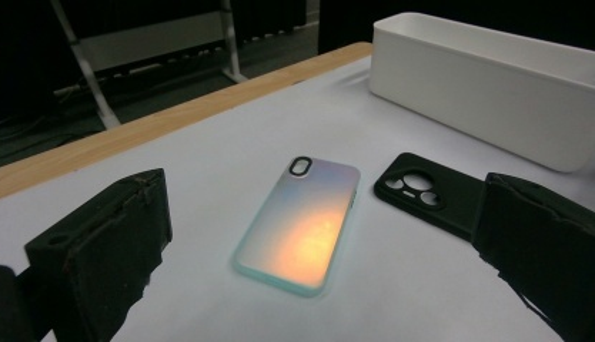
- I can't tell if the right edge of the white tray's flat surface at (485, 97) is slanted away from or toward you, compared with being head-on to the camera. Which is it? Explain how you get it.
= Normal (right, down, forward): (-0.73, 0.49, -0.48)
Result: Toward me
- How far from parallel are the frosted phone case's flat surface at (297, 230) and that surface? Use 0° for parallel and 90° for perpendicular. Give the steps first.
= Normal (right, down, forward): (-0.07, -0.75, -0.65)
Other normal: (-0.73, 0.49, -0.48)
Result: 90 deg
